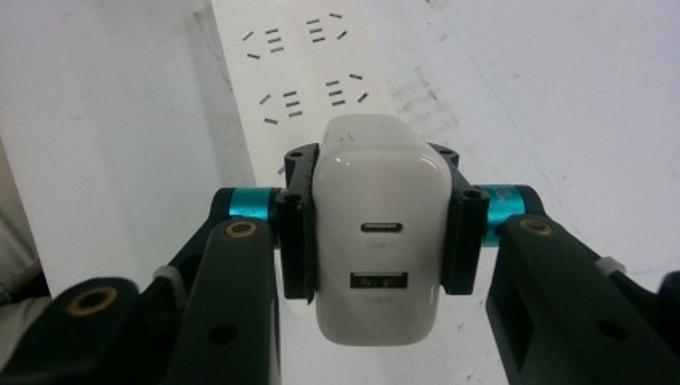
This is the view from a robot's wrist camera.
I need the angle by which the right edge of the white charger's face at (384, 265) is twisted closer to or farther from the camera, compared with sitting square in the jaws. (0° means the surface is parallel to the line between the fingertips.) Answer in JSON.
{"direction": "none", "degrees": 0}

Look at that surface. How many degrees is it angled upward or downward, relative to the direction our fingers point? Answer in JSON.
{"direction": "down", "degrees": 1}

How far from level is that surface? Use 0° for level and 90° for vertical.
31°

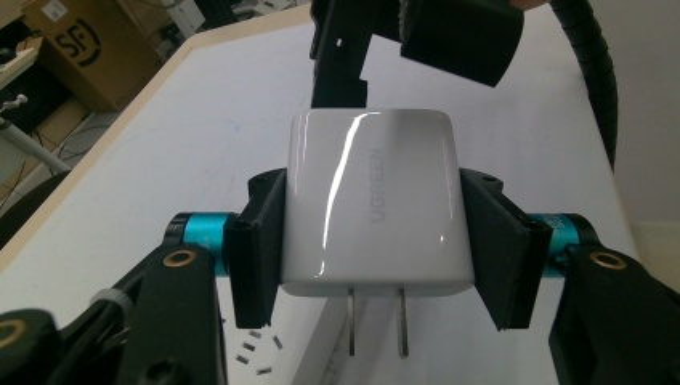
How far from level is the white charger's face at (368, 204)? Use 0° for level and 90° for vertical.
22°

